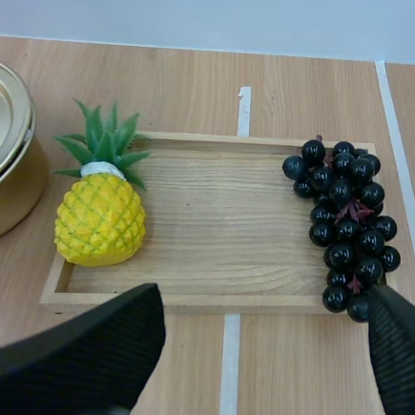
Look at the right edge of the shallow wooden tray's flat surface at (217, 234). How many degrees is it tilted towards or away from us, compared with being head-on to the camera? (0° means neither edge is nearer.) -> towards by 6 degrees
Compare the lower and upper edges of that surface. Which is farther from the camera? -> upper
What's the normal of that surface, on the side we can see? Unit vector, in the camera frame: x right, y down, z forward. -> (-0.11, -0.48, -0.87)
